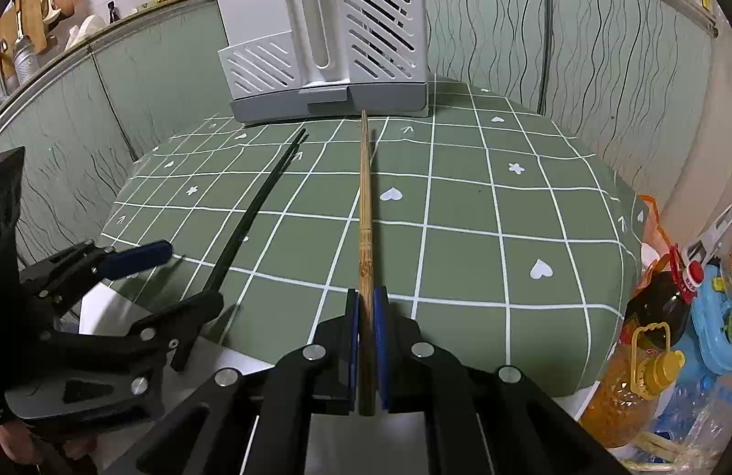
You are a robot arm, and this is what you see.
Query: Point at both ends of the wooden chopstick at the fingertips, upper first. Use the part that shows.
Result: (364, 110) and (367, 415)
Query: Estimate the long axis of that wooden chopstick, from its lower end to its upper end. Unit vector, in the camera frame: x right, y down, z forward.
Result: [-0.01, -0.74, 0.67]
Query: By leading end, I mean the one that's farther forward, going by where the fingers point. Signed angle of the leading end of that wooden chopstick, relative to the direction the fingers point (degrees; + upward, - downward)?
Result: 32
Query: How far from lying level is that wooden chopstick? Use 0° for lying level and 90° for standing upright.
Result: 1 degree
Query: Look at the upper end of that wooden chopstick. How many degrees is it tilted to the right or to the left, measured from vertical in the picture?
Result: left by 1 degree
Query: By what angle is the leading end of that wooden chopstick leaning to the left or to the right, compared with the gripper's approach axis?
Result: 0 degrees
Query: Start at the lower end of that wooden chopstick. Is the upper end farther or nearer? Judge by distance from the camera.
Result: farther
